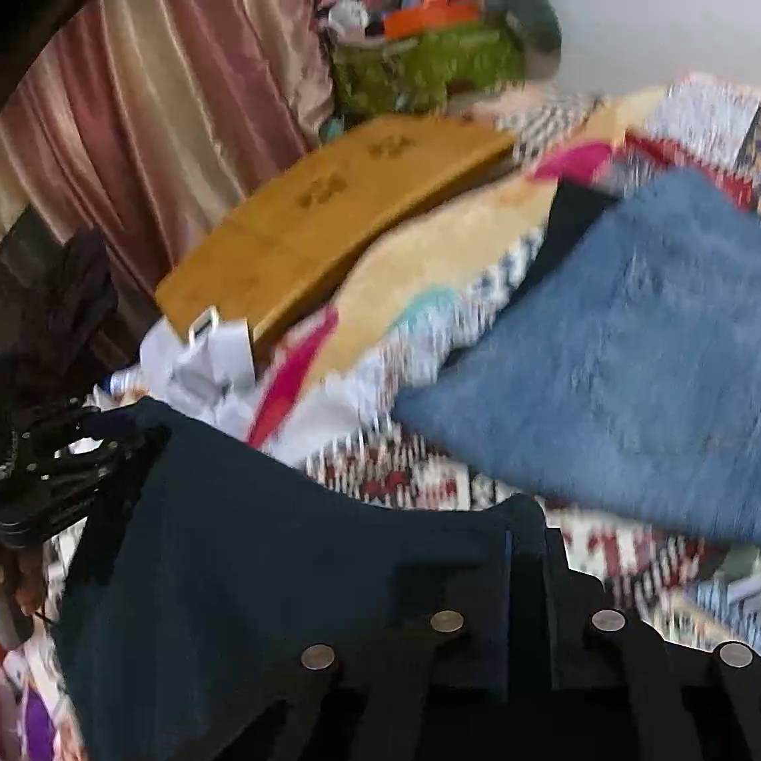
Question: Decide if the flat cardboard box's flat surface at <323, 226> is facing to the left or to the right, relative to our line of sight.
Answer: To the left

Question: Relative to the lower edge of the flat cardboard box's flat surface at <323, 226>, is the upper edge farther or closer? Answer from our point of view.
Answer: Farther

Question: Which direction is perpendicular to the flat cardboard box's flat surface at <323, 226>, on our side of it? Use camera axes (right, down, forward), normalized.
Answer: [-0.33, -0.54, -0.77]

